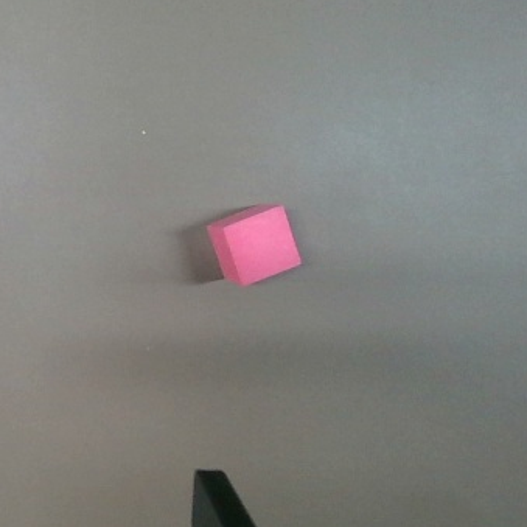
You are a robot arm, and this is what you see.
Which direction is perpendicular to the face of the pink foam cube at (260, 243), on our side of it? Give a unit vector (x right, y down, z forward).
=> (0.32, 0.10, -0.94)
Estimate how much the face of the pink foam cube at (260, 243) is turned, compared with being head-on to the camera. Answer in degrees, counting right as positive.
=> 18
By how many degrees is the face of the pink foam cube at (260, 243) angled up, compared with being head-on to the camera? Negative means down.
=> -4
